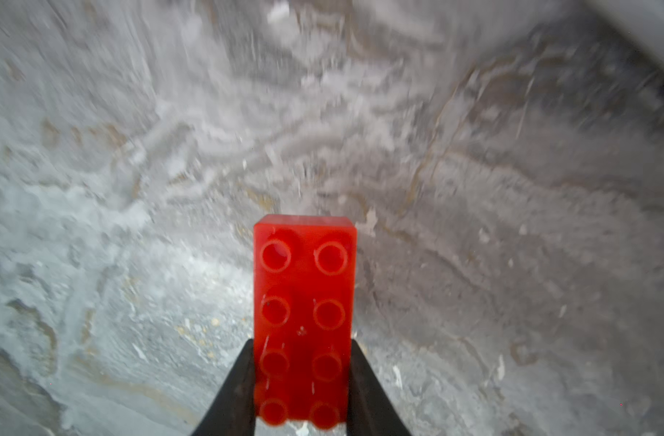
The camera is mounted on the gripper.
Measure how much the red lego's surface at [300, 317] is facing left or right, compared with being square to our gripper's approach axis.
4° left.

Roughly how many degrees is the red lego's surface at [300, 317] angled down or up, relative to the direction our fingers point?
22° up.

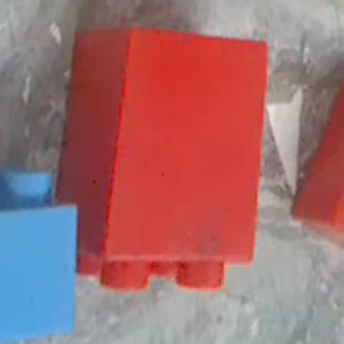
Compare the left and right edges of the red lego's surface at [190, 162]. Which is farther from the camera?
Right.

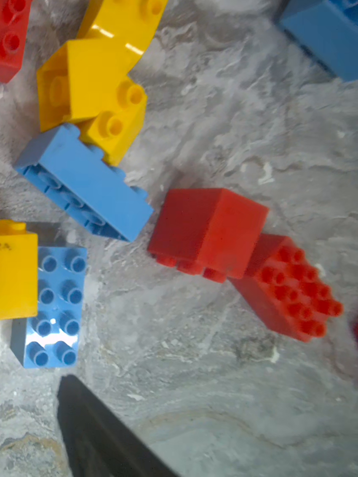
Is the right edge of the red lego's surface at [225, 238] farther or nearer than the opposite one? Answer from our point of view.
Farther.

